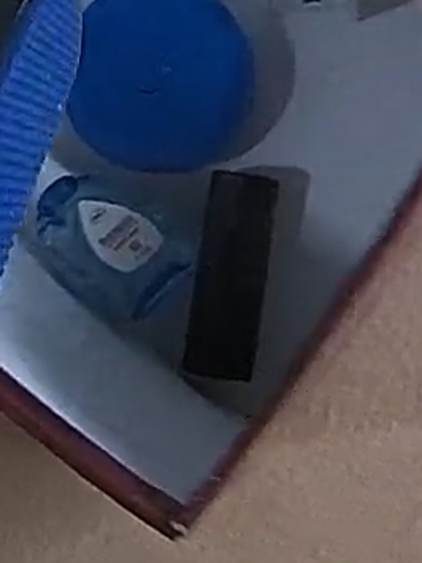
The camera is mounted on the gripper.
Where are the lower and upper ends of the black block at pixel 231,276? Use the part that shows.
217,384 and 246,167

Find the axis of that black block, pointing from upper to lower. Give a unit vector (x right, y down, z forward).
(-0.14, 0.99, 0.08)

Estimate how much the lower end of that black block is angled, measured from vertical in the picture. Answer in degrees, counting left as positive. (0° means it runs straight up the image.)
8

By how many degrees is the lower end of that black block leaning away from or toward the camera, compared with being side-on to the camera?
4 degrees away from the camera

